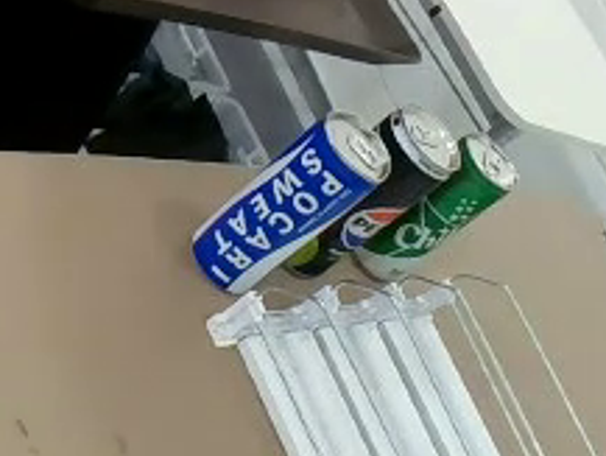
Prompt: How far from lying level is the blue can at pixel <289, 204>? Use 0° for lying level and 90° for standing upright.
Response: 85°

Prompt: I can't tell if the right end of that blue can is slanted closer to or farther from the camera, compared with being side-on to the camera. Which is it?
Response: closer to the camera

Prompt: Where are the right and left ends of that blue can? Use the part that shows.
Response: <374, 133> and <206, 276>

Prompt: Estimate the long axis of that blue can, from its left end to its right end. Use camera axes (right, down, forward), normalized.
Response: [0.68, -0.56, -0.47]

